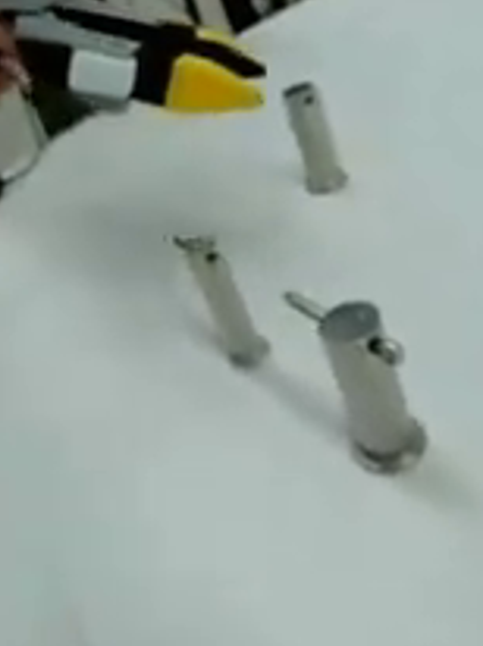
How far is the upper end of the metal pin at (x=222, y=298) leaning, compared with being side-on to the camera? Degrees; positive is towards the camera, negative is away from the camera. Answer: 37
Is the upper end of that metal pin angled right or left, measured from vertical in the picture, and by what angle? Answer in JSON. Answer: {"direction": "left", "degrees": 24}
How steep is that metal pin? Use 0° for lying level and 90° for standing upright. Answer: 88 deg.
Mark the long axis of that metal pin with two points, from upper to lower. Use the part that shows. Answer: (x=193, y=230) and (x=253, y=366)
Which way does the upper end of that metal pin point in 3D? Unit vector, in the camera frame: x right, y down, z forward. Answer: (-0.31, -0.71, -0.63)
